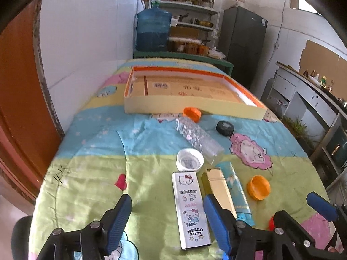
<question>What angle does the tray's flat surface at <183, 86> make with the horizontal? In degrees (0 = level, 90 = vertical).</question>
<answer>2°</answer>
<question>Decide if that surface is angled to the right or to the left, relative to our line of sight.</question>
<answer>to the right</answer>
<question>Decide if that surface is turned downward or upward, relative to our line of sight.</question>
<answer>upward</answer>
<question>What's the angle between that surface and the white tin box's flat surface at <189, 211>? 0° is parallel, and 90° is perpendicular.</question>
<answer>2°</answer>
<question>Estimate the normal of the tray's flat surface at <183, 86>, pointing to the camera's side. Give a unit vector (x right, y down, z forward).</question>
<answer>[0.11, -0.81, -0.58]</answer>
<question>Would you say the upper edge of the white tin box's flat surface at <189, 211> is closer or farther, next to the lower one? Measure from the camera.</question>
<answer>farther</answer>
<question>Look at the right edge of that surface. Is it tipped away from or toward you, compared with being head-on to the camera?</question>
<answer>away from me</answer>
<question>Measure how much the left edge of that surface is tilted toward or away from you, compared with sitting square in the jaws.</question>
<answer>4° toward me</answer>
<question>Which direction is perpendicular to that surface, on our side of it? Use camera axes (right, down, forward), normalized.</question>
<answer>[0.10, -0.79, -0.60]</answer>
